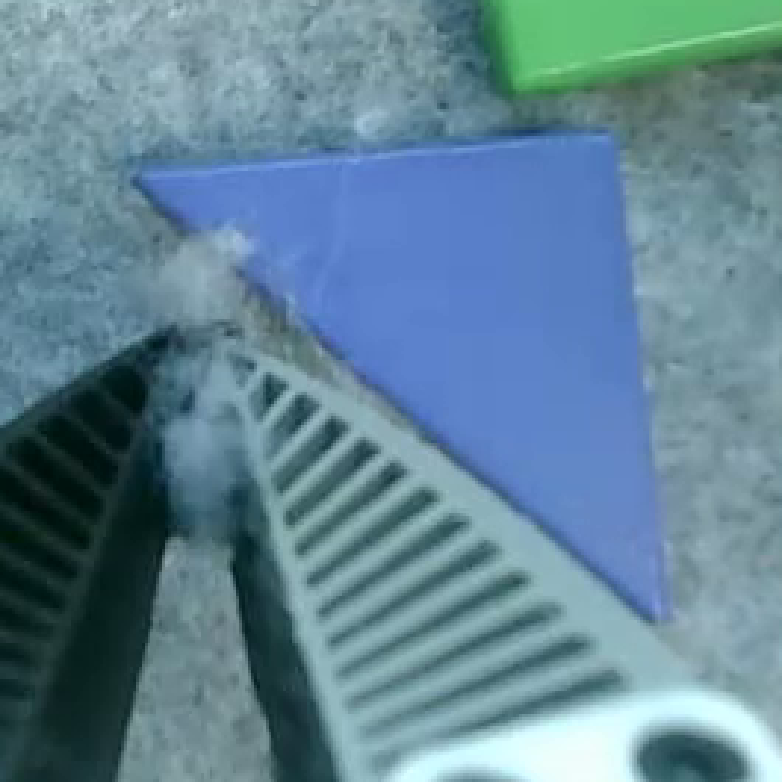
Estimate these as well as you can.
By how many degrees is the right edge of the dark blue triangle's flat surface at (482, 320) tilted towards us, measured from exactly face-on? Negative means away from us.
-6
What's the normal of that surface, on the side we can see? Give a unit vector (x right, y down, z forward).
x=0.03, y=0.04, z=-1.00
